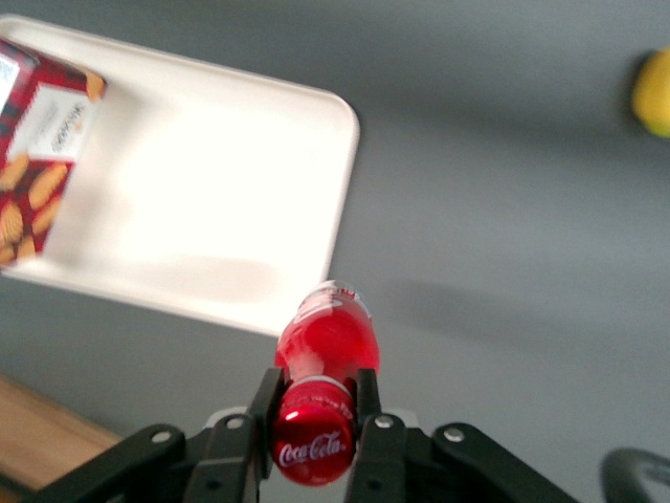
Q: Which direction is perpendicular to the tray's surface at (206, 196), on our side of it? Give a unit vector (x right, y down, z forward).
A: (-0.03, 0.20, -0.98)
